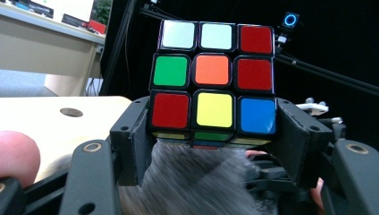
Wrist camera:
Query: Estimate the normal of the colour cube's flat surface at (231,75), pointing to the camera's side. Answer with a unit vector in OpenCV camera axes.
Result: x=-0.01, y=-0.31, z=-0.95
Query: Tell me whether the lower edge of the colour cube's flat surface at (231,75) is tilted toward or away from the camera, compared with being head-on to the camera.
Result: toward the camera
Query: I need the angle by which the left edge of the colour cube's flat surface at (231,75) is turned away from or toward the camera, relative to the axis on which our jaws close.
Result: 1° away from the camera
